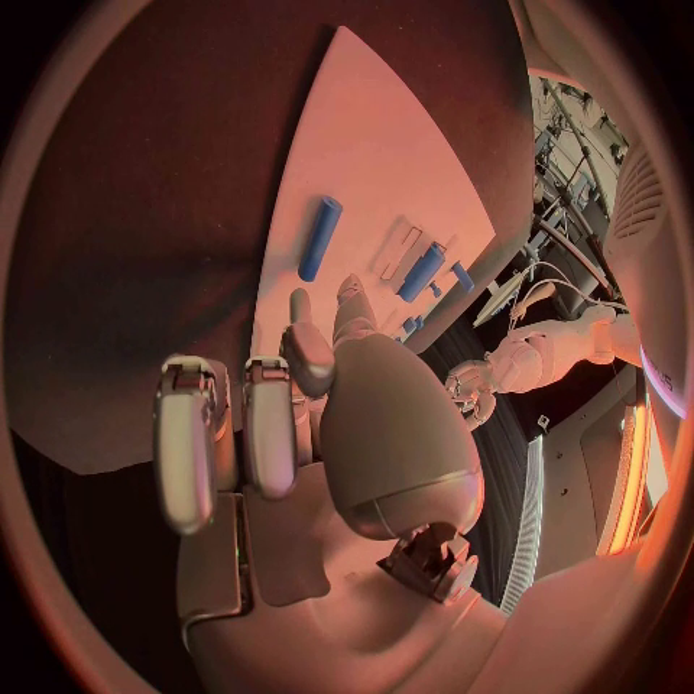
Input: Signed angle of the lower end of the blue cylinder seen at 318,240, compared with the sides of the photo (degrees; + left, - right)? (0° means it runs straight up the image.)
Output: 21
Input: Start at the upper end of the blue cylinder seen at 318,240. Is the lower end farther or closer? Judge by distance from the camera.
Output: farther
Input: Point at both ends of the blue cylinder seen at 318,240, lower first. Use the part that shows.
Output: 303,280 and 335,200
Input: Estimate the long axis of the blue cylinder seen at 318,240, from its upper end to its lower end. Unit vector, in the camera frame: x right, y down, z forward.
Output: [-0.47, 0.58, 0.66]
